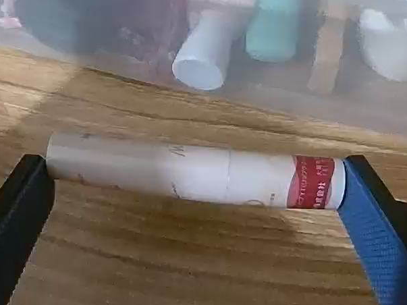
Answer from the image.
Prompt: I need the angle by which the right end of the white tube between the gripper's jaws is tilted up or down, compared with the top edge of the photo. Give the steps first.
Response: Ends: right <347, 187>; left <46, 151>
Result: 7° down

